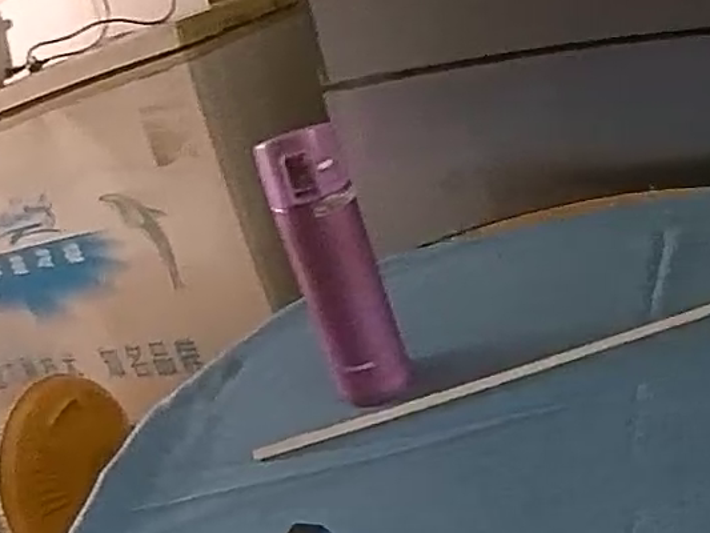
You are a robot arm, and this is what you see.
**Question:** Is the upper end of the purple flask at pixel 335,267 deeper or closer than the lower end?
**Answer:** Closer.

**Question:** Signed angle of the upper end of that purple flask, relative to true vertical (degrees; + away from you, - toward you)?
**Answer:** -6

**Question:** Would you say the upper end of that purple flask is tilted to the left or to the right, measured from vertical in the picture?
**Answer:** Left.

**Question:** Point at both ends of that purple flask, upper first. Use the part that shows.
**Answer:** 291,130 and 383,403

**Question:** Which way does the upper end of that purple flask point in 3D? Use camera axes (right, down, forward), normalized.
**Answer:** x=-0.28, y=-0.84, z=-0.47

